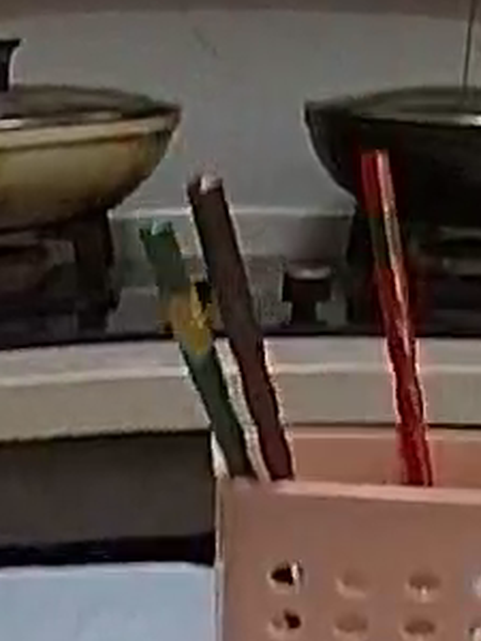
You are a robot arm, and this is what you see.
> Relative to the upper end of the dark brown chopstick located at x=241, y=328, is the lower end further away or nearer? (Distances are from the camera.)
further away
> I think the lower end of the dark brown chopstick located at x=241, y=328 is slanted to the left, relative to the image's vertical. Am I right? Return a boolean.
false
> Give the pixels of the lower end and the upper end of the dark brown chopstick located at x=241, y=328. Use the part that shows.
x=283, y=481 and x=201, y=177
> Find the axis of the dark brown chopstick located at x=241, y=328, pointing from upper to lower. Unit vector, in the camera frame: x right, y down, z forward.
x=0.24, y=0.84, z=0.48
